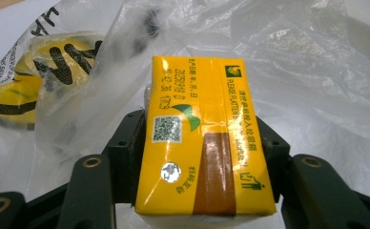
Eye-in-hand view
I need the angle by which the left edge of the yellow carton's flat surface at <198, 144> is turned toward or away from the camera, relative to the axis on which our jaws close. 1 degree away.
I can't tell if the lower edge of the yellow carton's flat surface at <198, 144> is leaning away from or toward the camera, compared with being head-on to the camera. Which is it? Toward.
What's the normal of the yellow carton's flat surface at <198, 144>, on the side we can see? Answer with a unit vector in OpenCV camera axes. (0.06, -0.49, -0.87)
